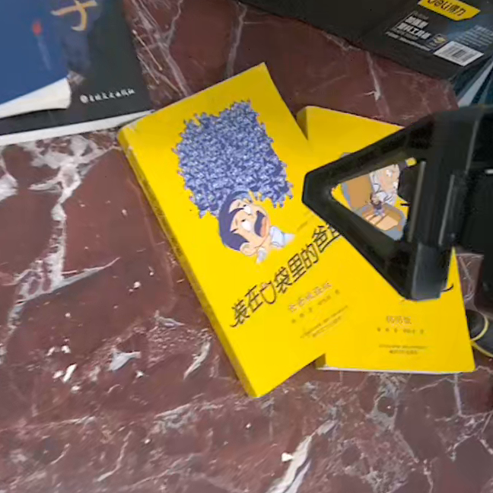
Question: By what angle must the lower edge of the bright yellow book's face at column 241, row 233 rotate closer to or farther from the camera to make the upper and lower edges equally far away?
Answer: Turn it farther from the camera by 17 degrees.

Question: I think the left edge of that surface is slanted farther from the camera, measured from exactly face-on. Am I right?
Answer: No.

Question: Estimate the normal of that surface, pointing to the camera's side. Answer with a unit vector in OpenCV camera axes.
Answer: x=0.52, y=-0.24, z=-0.82

